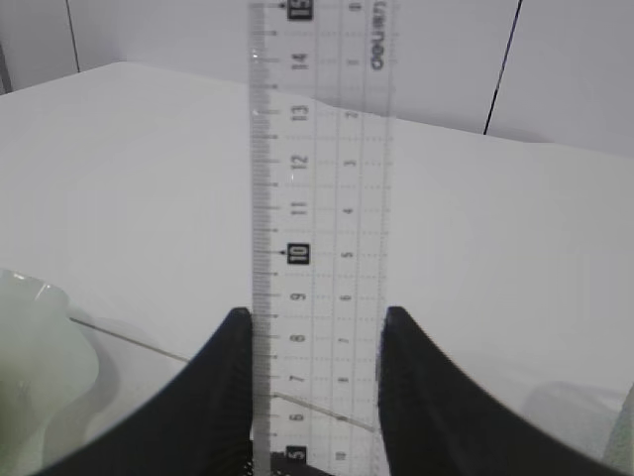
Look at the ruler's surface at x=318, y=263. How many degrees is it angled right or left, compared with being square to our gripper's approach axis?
Left by 2°.
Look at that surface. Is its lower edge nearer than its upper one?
No.
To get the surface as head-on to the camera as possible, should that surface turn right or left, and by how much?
0°.
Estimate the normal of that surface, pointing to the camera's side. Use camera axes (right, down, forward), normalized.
x=0.00, y=0.24, z=-0.97
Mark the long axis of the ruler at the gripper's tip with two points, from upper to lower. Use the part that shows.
x=322, y=0 and x=318, y=475
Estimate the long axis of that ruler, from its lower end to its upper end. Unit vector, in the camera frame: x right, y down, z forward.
x=0.01, y=-0.97, z=-0.23
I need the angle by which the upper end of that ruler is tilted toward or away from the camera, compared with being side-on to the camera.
Toward the camera by 16°.
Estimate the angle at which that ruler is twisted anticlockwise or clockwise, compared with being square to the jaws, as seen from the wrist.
0°.
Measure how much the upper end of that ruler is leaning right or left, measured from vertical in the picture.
Right by 1°.
